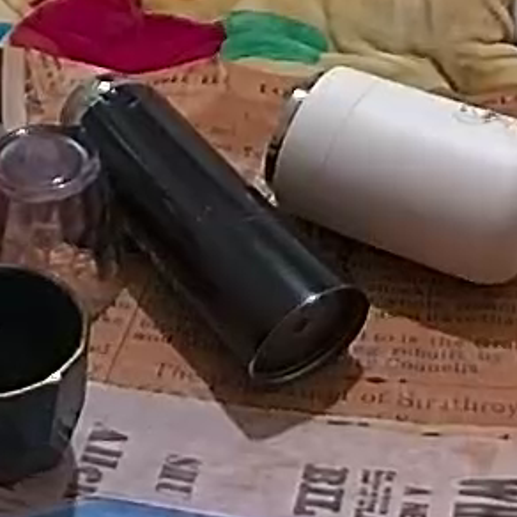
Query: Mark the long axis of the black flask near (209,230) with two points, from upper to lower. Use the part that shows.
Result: (98,84) and (323,371)
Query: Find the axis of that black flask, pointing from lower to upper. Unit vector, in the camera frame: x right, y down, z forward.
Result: x=-0.51, y=-0.66, z=0.55
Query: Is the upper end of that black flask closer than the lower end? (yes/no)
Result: No
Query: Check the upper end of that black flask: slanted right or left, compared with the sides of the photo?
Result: Left
